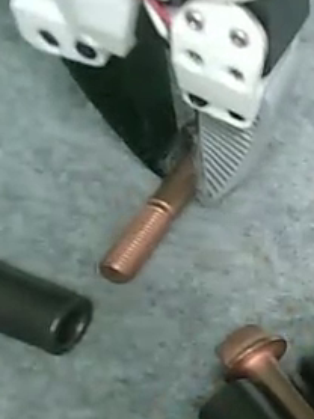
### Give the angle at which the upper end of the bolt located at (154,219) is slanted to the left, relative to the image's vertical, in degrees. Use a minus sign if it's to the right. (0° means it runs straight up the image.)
-35

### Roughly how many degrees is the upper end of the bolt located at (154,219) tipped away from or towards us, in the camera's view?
34° away from us

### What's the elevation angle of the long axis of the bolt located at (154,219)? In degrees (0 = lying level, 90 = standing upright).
5°

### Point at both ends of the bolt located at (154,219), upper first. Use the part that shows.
(197,159) and (110,281)

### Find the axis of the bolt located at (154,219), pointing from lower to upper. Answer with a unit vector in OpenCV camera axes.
[0.46, -0.68, 0.56]

